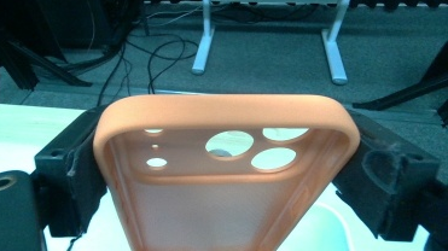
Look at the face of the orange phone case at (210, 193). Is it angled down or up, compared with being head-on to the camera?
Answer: Down.
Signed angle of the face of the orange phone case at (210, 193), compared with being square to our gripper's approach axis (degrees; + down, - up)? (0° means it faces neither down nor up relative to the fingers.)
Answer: 22
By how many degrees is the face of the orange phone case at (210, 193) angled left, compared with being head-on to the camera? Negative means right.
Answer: -6
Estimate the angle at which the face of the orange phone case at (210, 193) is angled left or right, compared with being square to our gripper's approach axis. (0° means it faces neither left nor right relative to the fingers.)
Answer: 0 degrees.
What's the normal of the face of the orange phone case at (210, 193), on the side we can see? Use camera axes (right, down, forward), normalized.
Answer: [0.10, 0.69, -0.72]
